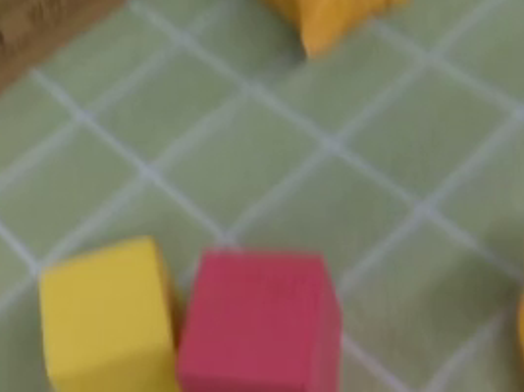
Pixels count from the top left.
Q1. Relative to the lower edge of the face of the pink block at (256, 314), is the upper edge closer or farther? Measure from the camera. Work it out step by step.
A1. Normal (right, down, forward): x=-0.18, y=-0.53, z=-0.83
Result: Farther

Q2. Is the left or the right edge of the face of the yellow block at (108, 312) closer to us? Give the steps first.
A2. Normal (right, down, forward): x=-0.20, y=-0.56, z=-0.80
Result: Right

